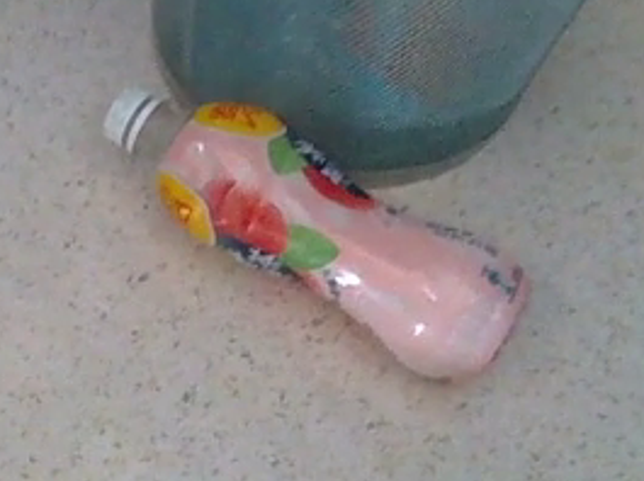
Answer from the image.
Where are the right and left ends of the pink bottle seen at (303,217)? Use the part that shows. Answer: (504,340) and (114,102)
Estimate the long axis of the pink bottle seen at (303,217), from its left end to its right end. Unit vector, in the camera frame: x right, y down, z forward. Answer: [0.85, 0.53, -0.08]
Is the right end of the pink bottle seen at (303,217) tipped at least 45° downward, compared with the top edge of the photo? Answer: no
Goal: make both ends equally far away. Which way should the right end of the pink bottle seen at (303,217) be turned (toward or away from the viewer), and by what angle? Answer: turn it away from the viewer by 7°
